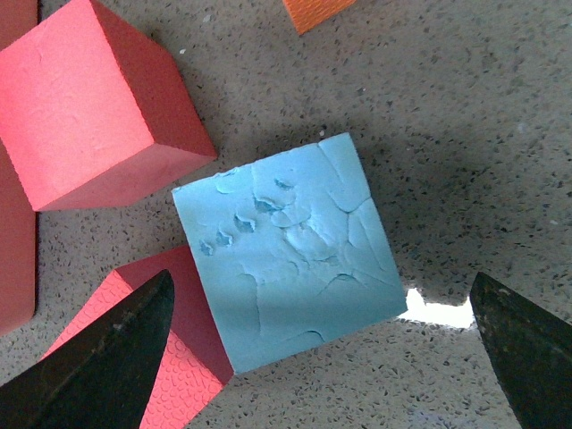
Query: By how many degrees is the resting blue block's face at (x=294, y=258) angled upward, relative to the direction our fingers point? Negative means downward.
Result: 31
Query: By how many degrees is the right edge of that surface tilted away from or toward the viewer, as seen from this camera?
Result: away from the viewer by 4 degrees
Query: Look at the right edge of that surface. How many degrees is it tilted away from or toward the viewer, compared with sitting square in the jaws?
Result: away from the viewer by 2 degrees
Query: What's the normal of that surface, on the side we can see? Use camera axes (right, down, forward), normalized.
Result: (0.05, -0.04, -1.00)
